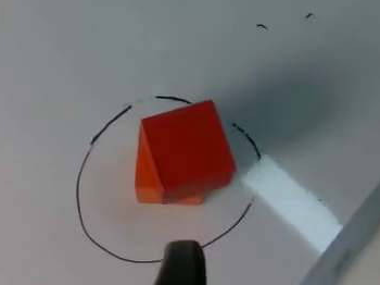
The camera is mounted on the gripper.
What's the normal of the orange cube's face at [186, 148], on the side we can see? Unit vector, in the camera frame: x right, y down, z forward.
x=0.00, y=-0.28, z=-0.96
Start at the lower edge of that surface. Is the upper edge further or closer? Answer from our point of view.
further
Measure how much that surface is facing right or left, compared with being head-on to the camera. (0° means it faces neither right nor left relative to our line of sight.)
0 degrees
